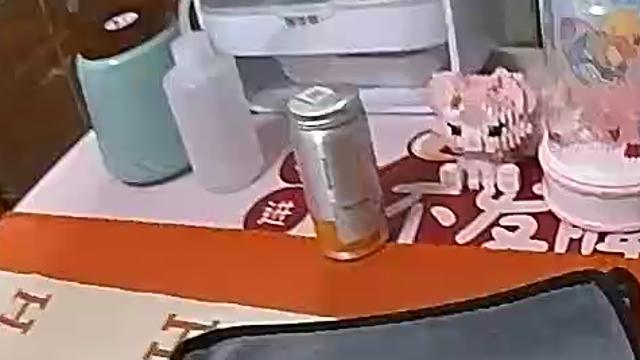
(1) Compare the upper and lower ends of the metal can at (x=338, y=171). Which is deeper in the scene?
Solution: The lower end
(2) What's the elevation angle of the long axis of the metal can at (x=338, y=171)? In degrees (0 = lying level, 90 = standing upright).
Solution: 82 degrees
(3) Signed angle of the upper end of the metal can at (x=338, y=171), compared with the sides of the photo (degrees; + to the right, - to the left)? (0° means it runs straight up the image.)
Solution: -11
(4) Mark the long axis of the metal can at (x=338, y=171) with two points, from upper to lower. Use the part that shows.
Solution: (x=321, y=83) and (x=356, y=258)
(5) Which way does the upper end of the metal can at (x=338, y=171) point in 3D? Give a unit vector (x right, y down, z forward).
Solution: (-0.20, -0.88, -0.42)
